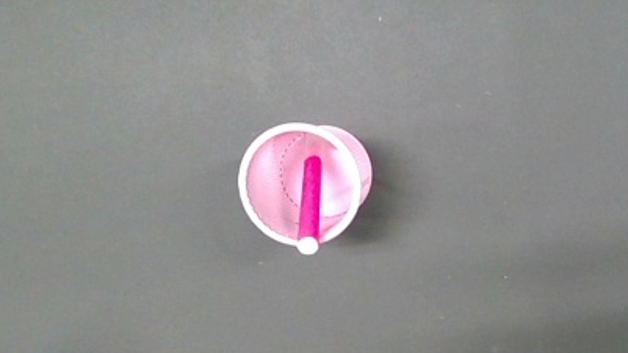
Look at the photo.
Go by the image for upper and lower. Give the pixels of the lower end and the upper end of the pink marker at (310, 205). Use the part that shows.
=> (307, 255) and (313, 155)
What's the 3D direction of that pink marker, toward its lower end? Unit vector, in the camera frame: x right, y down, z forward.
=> x=-0.05, y=0.66, z=-0.75
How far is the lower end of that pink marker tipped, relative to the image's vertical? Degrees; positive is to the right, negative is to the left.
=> -3
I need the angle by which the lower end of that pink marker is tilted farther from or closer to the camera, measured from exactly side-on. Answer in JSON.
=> {"direction": "closer", "degrees": 47}
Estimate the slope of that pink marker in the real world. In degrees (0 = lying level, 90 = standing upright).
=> 54 deg
